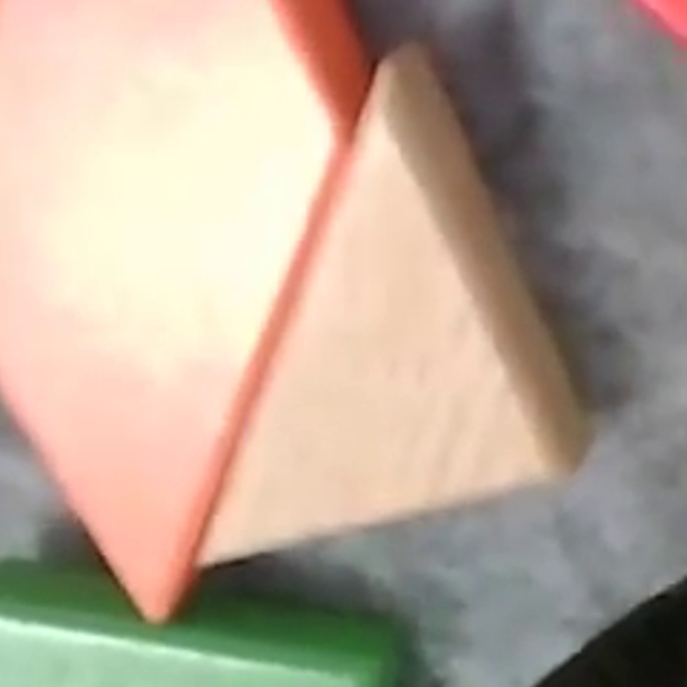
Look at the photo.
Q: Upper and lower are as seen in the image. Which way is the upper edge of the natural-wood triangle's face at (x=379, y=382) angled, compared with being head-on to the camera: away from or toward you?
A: toward
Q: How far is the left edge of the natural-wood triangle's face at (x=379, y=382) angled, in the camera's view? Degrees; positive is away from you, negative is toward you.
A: 26
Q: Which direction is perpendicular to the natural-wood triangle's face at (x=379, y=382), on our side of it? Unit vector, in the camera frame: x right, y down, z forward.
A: (-0.42, 0.36, -0.83)
